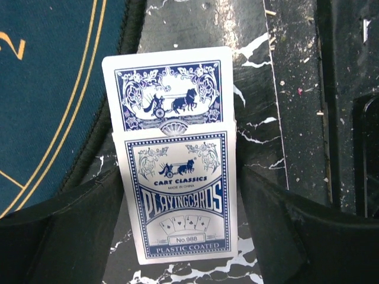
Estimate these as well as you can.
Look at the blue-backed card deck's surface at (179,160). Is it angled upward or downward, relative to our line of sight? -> downward
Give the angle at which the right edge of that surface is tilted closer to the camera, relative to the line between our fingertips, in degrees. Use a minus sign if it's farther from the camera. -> -2
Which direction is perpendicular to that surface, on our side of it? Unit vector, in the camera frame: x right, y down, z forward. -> (0.05, 0.28, -0.96)
